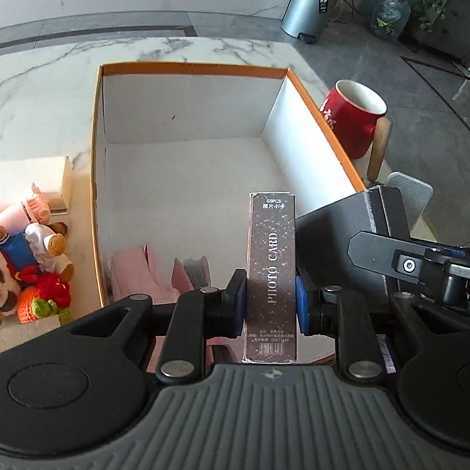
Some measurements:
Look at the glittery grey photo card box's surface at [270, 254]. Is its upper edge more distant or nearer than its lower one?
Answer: More distant.
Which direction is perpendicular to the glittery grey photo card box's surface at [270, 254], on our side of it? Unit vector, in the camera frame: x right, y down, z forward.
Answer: (-0.11, -0.37, -0.92)
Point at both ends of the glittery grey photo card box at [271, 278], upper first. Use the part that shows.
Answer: [273, 192] and [269, 363]
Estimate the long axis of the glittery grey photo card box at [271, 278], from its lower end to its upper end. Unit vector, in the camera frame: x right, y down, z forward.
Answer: (0.07, -0.94, 0.34)
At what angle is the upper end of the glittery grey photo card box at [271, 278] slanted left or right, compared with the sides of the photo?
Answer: Right by 1 degree.
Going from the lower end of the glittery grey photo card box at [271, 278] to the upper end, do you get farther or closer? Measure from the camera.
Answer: Farther.
